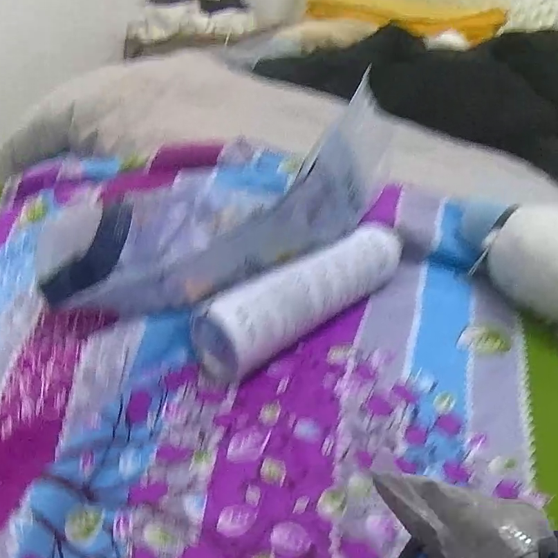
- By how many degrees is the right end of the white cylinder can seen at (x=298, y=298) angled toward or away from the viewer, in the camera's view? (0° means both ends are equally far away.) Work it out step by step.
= Ends: right (x=402, y=242); left (x=198, y=359)
Axis, left to right (right, down, forward): x=0.71, y=-0.35, z=0.61
Result: 41 degrees away
